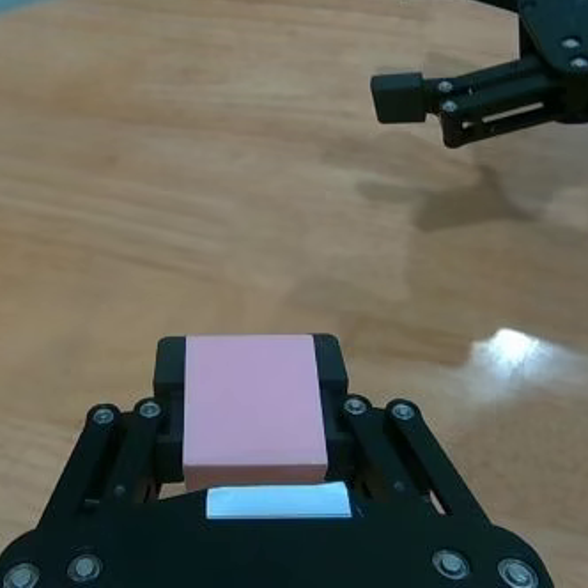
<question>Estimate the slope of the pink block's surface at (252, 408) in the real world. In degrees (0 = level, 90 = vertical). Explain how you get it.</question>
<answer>Normal (right, down, forward): x=0.03, y=-0.74, z=-0.67
Up: x=0.01, y=-0.52, z=-0.86
Result: 17 degrees</answer>
